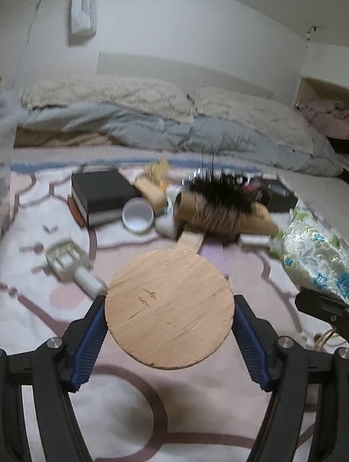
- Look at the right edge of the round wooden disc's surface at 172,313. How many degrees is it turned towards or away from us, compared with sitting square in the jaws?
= 1° towards
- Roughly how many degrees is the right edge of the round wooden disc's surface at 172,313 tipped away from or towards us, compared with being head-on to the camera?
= 1° away
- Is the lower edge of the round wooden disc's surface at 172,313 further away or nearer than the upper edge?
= Nearer
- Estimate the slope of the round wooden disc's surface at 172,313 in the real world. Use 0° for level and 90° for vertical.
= 16°
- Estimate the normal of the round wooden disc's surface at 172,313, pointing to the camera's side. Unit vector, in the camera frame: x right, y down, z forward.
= (0.03, -0.63, -0.77)
